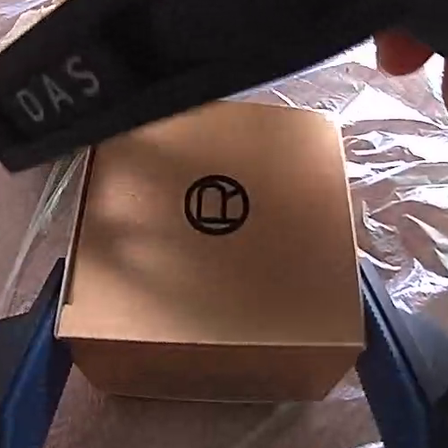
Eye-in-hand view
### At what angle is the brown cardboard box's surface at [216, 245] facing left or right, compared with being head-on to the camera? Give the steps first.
Normal (right, down, forward): x=0.07, y=-0.48, z=-0.87
Result: Right by 4 degrees

